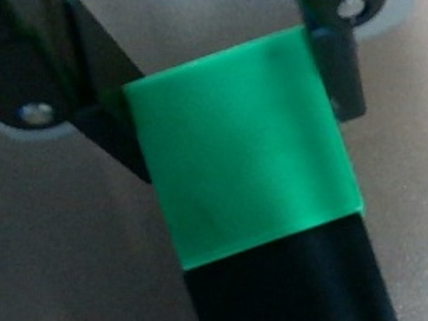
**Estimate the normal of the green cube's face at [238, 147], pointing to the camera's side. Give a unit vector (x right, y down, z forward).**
[-0.20, -0.05, -0.98]

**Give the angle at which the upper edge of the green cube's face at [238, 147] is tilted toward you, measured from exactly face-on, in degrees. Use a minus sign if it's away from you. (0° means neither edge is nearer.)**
-4

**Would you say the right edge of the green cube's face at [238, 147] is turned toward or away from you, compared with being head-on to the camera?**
Toward

